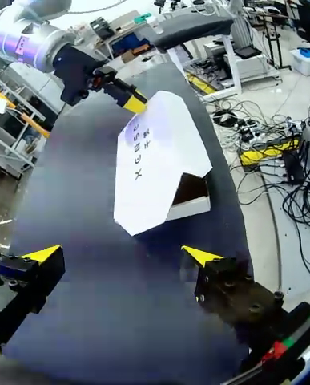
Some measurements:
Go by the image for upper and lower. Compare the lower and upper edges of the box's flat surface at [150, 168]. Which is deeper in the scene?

the upper edge

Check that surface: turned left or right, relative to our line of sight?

left

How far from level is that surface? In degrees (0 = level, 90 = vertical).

25°

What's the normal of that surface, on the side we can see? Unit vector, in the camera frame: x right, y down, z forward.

x=-0.73, y=-0.28, z=-0.63

